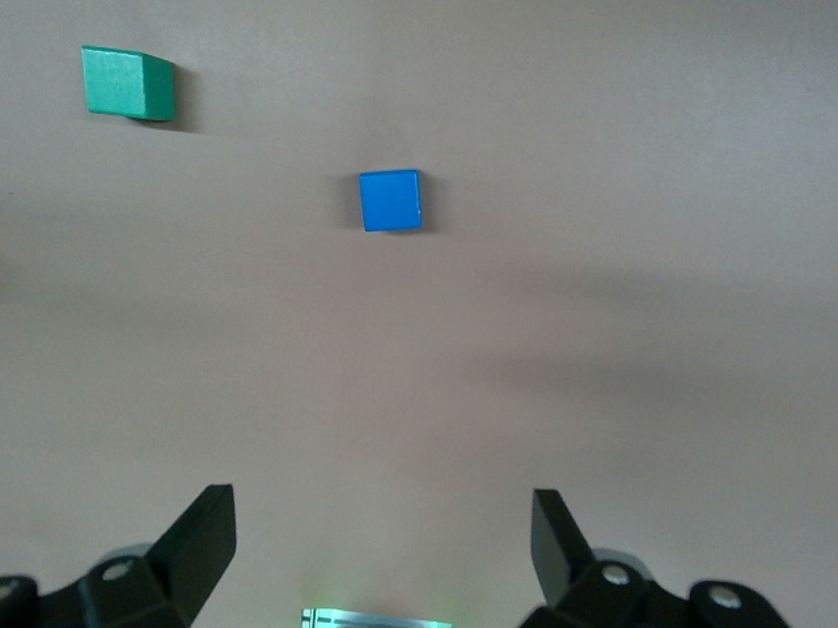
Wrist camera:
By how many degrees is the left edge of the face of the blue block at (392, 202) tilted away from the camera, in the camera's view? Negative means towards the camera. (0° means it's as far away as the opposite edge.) 5
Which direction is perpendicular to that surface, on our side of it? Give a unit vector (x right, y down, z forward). [-0.03, 0.31, -0.95]
